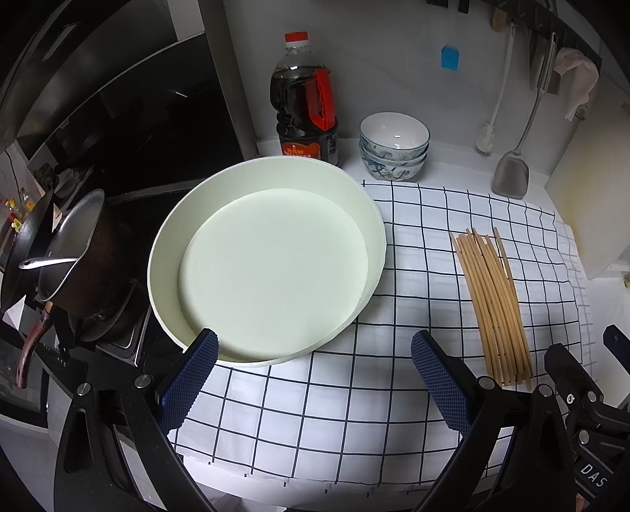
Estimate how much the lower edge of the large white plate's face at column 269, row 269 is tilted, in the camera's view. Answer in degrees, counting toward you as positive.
30

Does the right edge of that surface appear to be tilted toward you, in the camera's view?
Yep

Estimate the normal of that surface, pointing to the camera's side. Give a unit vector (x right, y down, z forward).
(-0.07, -0.53, -0.85)

